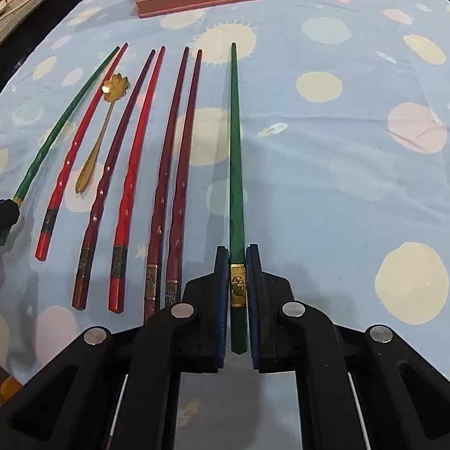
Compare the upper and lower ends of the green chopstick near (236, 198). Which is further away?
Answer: upper
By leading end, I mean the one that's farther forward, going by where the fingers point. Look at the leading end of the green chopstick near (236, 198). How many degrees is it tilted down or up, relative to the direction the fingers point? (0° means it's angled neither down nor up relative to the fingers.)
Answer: up by 38°
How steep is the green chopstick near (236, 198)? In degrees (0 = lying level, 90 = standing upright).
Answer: 9°
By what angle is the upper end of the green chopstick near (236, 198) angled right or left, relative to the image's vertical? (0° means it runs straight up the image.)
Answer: left by 1°
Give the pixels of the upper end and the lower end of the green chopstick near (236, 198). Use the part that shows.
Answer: (233, 43) and (239, 354)
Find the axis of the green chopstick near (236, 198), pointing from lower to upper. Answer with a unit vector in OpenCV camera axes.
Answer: [0.01, -0.87, 0.49]
